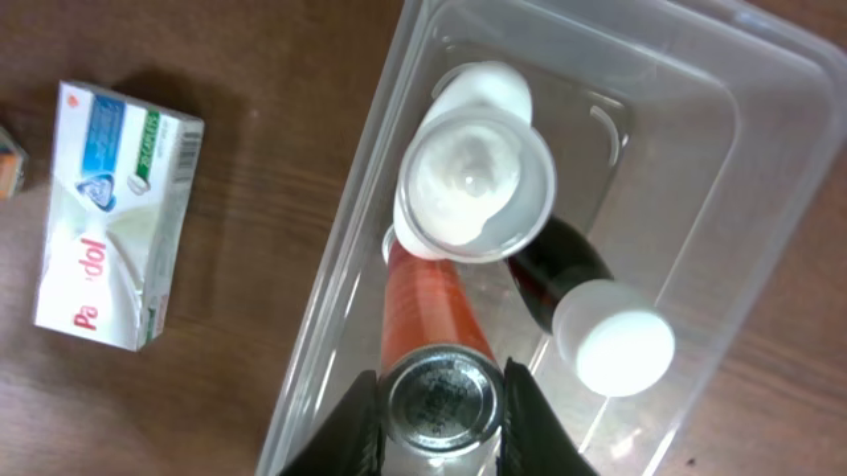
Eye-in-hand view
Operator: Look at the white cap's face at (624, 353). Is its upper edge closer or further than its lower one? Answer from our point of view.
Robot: Closer.
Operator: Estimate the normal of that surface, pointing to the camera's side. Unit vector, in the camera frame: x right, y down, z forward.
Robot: (-0.02, 0.22, -0.98)
